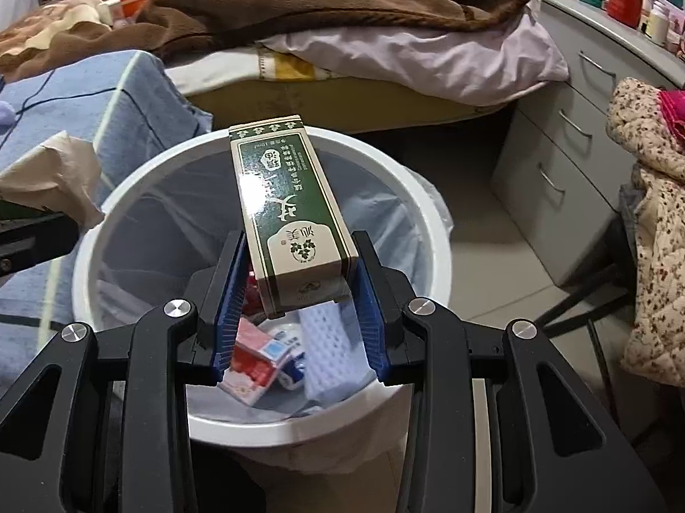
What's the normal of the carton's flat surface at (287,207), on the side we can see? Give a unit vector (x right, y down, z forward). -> [0.06, -0.47, -0.88]
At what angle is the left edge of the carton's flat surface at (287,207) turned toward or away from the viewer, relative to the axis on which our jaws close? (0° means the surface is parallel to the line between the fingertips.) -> 3° away from the viewer
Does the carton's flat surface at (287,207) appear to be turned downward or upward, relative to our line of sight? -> Upward
